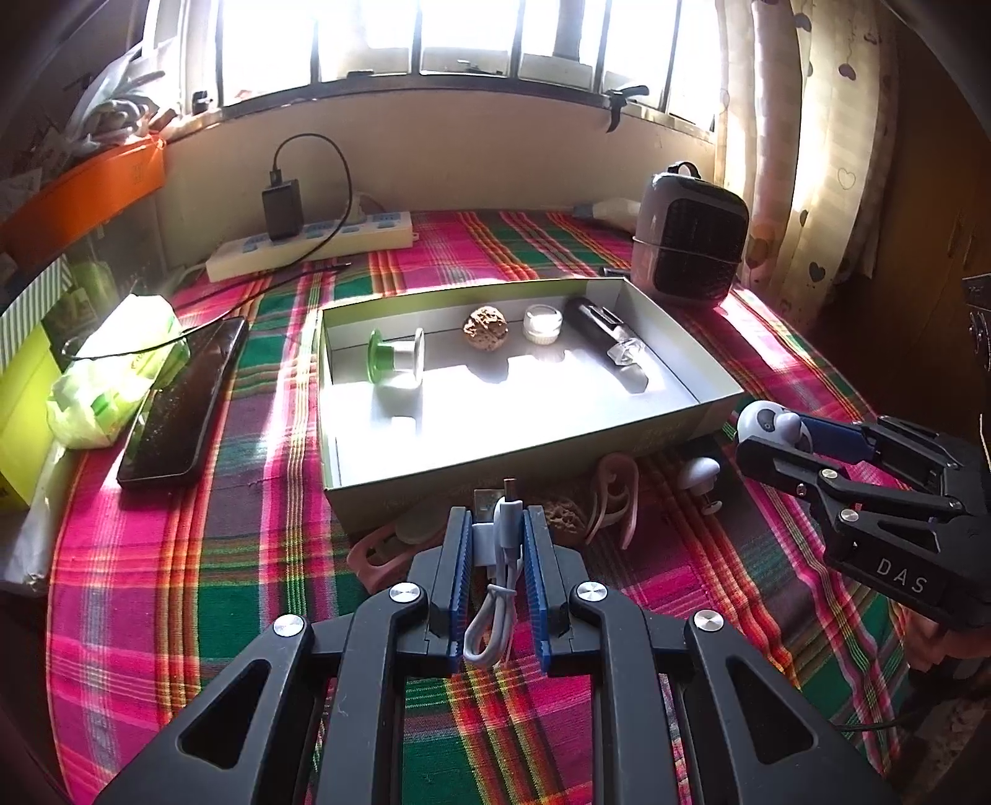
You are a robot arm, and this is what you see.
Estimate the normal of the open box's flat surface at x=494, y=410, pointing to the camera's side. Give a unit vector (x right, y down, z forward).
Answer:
[0.09, -0.70, -0.70]
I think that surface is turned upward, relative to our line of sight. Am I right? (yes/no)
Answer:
Yes
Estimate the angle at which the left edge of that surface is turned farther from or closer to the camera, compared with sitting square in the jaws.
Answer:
4 degrees closer
